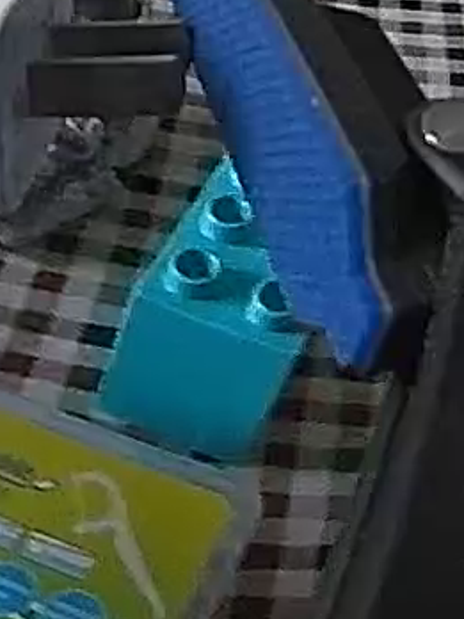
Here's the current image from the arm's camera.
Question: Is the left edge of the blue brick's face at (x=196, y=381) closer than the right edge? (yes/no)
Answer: no

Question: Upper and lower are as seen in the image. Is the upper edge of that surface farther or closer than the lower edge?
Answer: closer

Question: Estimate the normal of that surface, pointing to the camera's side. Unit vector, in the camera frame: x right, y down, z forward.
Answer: (-0.35, 0.65, -0.67)

